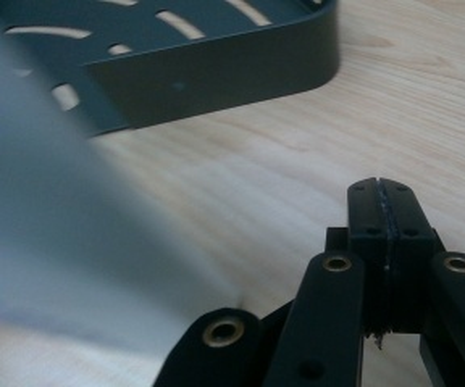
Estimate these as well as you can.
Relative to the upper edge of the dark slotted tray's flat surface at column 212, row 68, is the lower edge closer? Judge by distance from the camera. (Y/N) N
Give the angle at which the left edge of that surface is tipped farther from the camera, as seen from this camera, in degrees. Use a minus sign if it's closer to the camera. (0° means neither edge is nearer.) -4
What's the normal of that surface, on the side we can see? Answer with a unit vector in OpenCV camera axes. x=0.13, y=0.81, z=-0.57
